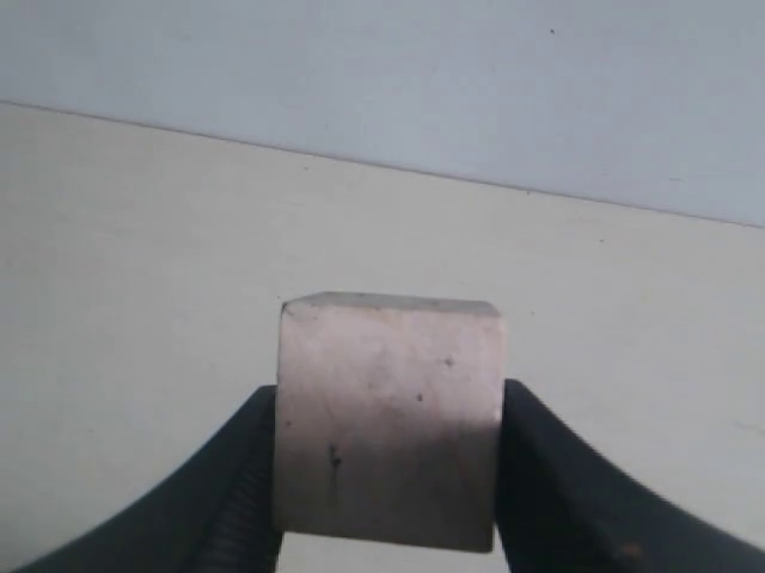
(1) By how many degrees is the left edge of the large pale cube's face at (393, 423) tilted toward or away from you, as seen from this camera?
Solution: away from me by 4 degrees
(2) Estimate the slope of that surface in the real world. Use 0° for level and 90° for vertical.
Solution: 23 degrees
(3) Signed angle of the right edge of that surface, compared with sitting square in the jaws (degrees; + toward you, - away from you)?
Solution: 6
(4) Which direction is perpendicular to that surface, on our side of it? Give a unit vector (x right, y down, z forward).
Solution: (-0.08, 0.06, -0.99)
